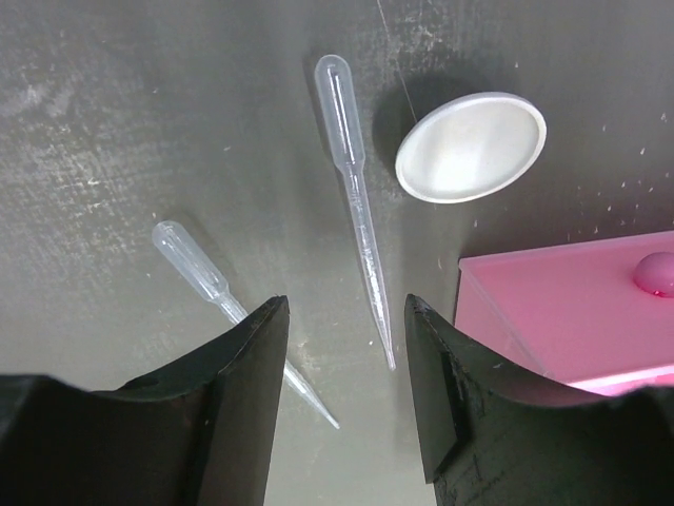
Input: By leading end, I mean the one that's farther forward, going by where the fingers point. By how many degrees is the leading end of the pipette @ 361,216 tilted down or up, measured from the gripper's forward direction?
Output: Up by 74 degrees
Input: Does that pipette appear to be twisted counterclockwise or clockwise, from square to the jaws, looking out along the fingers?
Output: Counterclockwise
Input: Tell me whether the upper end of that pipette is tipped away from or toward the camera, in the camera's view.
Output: Toward
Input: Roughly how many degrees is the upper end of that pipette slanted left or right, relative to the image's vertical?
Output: Left by 11 degrees
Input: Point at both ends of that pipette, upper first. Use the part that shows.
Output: 328,54 and 392,369
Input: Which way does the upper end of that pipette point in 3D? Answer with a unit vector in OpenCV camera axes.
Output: [-0.21, -0.81, -0.54]
